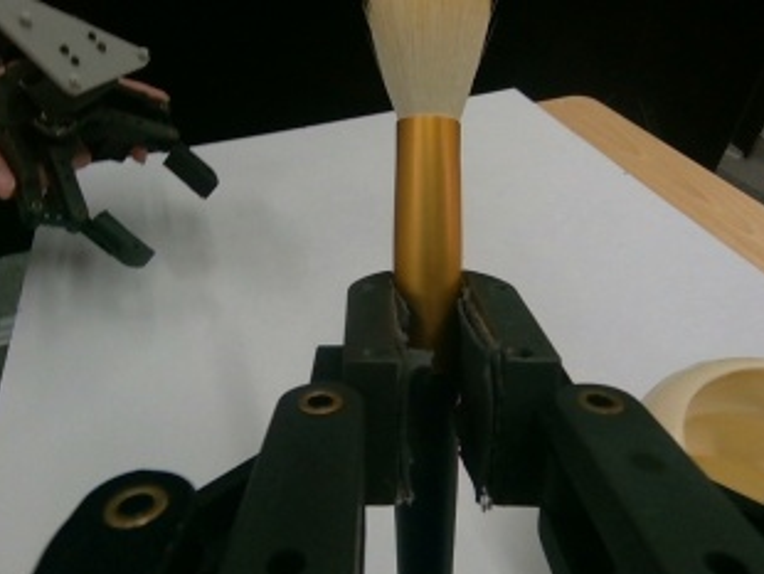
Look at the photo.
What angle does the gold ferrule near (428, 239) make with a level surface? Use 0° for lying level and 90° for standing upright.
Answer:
50°
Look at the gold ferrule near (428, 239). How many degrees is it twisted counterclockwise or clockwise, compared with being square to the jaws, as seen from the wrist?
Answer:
CCW by 2°
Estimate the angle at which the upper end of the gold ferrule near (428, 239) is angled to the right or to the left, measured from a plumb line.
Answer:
left by 3°
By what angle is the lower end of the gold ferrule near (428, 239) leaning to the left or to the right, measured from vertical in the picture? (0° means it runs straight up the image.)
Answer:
right by 1°
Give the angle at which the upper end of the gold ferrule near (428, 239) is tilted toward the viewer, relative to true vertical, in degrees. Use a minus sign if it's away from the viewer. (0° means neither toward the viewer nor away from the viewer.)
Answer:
-40
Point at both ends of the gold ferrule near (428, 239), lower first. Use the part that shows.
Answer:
(429, 358) and (426, 116)
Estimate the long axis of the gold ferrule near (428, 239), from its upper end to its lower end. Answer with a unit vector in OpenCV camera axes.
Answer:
[0.02, 1.00, 0.06]
